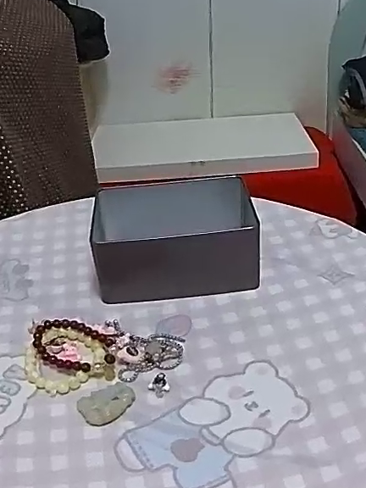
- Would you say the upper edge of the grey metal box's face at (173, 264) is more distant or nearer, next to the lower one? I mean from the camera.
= nearer
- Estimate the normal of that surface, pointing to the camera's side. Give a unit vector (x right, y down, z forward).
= (0.08, 0.58, -0.81)
